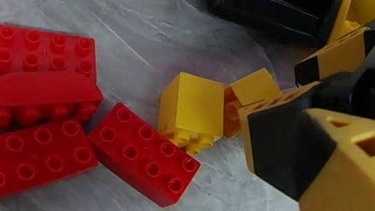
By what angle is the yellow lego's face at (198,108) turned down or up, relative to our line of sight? 25° up
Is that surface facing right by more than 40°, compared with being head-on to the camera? no
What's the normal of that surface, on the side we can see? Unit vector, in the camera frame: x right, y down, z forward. [0.44, -0.38, -0.81]
